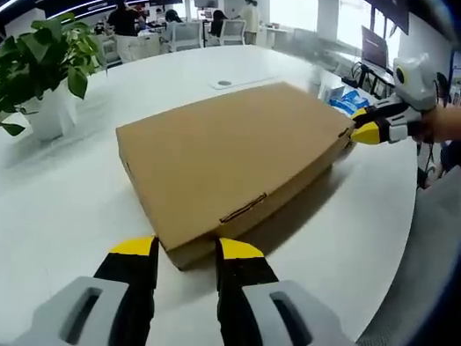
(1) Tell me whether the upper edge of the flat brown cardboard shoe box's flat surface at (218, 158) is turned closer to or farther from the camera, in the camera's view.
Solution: farther from the camera
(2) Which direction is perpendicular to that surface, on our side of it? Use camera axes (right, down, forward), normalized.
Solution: [0.10, -0.66, -0.75]
